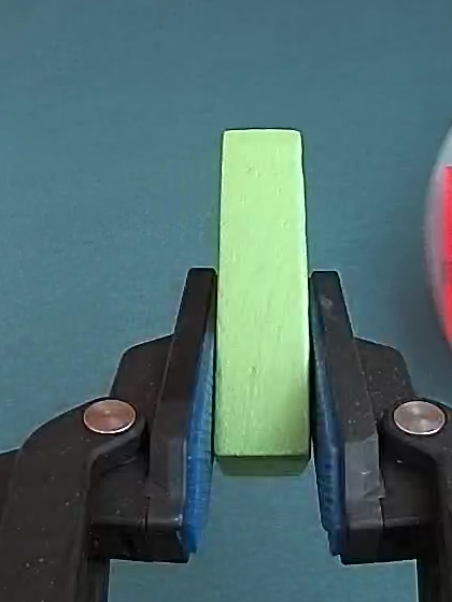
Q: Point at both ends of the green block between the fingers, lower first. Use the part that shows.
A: x=264, y=456 and x=261, y=130
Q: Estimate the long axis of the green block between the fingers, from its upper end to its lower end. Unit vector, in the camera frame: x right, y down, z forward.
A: [-0.02, 0.92, -0.40]
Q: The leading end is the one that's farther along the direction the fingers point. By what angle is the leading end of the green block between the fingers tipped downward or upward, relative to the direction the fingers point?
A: Up by 36°
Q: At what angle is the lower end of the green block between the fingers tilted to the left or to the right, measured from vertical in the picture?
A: 0°
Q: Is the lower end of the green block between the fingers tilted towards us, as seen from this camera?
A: Yep
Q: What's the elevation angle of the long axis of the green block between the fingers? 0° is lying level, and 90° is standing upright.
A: 9°
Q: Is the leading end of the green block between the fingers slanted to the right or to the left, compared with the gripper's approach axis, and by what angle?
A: 0°
